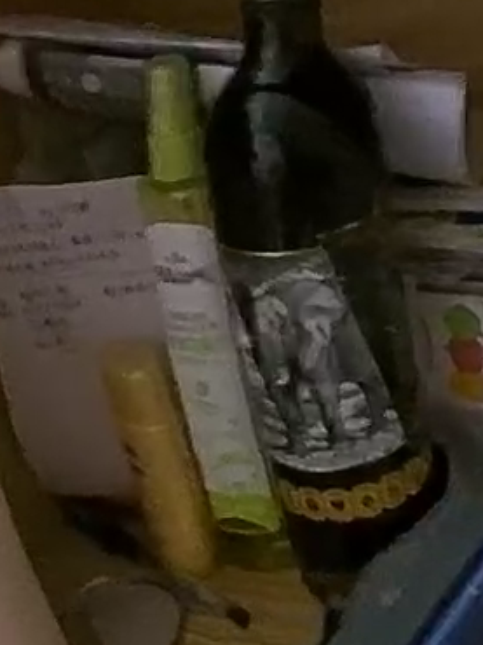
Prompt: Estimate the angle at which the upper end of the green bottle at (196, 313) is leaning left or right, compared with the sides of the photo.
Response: 10 deg left

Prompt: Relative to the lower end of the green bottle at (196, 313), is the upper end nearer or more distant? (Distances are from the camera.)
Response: Nearer

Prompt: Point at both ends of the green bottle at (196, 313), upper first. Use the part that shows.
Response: (164, 55) and (258, 566)

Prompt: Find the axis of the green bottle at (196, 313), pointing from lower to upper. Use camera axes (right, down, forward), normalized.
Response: (-0.16, -0.92, -0.36)

